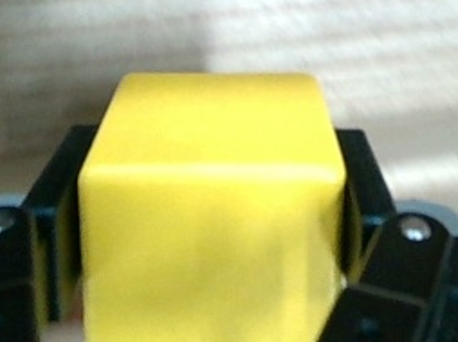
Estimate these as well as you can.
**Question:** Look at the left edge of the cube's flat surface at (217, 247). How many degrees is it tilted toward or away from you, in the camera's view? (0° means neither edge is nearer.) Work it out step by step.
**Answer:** Normal (right, down, forward): (0.02, 0.44, -0.90)
Result: 0°

